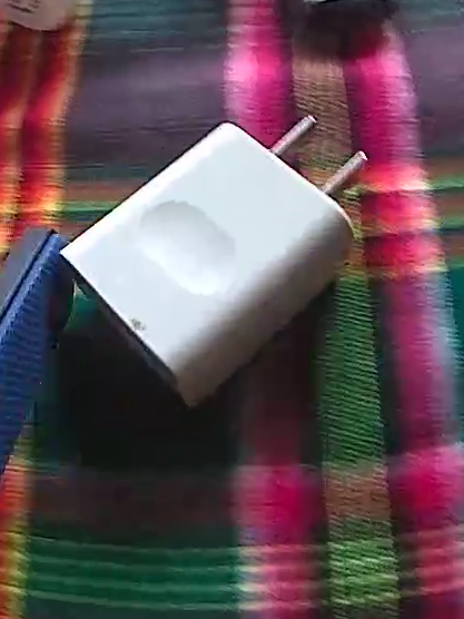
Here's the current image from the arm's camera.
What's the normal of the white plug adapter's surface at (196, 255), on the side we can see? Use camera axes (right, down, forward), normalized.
[-0.01, -0.32, -0.95]
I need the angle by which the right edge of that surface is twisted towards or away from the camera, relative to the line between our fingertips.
2 degrees away from the camera
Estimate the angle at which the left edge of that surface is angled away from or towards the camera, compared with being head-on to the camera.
3 degrees away from the camera
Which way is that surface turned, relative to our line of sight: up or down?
up
